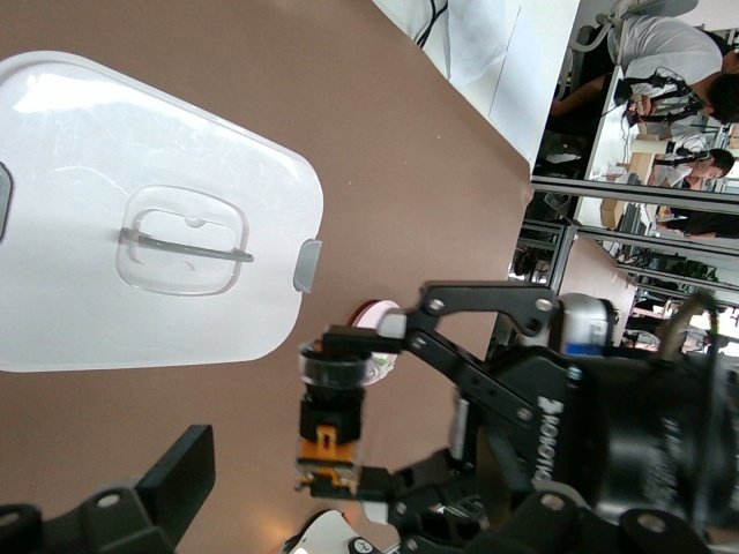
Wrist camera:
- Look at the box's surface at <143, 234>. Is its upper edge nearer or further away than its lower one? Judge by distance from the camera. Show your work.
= Normal (right, down, forward): x=0.76, y=0.22, z=-0.61
Result: nearer
